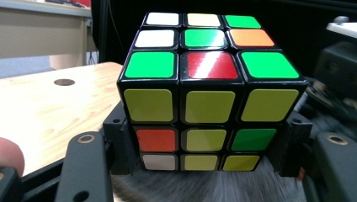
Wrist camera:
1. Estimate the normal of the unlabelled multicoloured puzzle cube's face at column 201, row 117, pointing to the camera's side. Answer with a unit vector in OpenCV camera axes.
[-0.02, 0.65, -0.76]
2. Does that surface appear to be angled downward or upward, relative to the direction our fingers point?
Downward
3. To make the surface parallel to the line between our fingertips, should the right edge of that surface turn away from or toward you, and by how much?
Turn it 1° away from me
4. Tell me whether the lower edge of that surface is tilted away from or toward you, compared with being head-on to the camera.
Away from me
